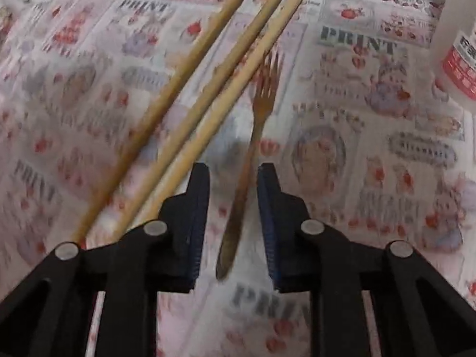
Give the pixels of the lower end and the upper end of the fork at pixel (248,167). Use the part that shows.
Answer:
(219,280) and (274,53)
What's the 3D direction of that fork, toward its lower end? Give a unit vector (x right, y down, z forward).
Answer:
(-0.23, 0.94, -0.23)
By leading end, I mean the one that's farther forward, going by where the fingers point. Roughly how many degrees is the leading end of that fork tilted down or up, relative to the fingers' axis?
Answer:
Up by 46 degrees.
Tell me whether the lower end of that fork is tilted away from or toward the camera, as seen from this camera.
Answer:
Toward.
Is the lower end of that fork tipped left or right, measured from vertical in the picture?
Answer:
Left.
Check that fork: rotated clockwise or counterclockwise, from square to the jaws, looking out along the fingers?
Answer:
Clockwise.
